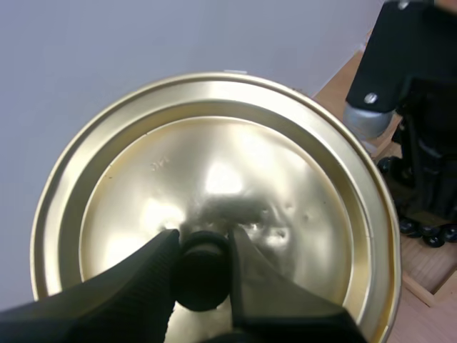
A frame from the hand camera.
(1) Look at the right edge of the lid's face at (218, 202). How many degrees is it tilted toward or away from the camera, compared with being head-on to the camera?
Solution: Toward by 7 deg.
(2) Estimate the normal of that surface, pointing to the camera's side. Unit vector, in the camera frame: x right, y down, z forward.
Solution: x=-0.09, y=0.01, z=-1.00
